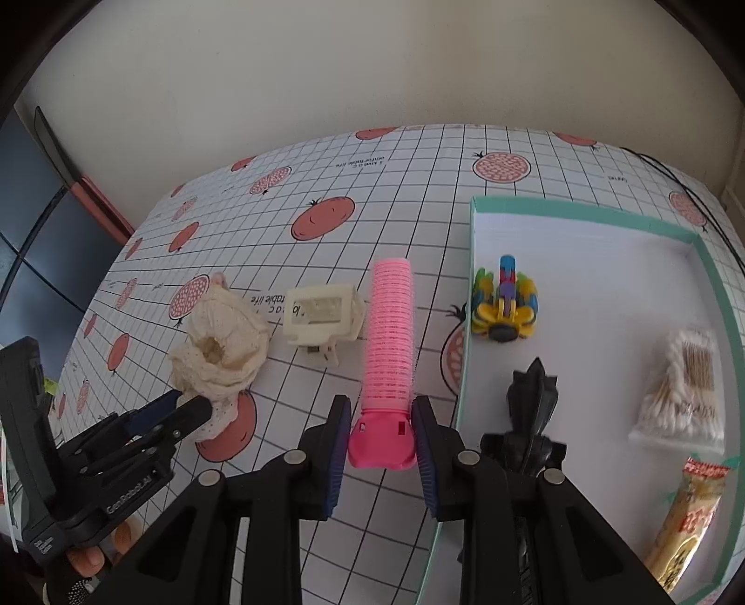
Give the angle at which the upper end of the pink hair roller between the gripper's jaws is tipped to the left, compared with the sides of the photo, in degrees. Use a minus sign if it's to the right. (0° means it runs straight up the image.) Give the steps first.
Ends: upper 393,258; lower 383,469
Result: -3
